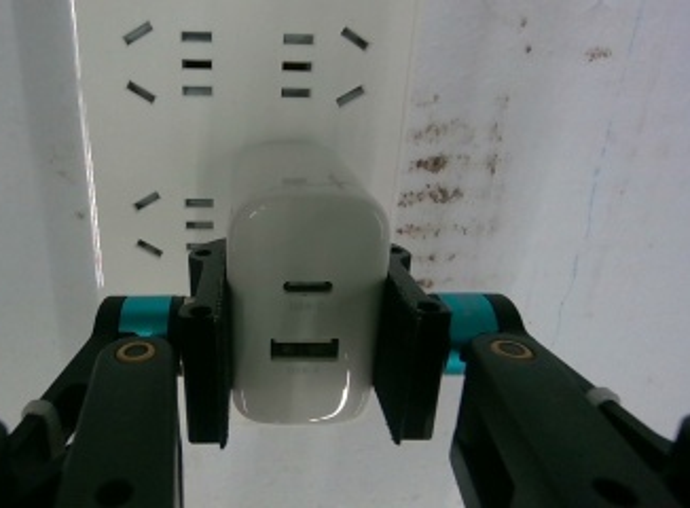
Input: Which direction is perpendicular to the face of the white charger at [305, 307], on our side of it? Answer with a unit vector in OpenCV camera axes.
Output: (0.22, 0.33, -0.92)
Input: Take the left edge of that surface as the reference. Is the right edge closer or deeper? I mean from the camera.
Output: Deeper
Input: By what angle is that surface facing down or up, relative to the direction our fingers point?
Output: Down by 2 degrees
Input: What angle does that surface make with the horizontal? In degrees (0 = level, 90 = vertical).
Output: 1 degree
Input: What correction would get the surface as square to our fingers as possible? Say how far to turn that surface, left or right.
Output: Turn it left by 1 degree
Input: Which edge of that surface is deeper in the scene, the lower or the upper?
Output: Lower
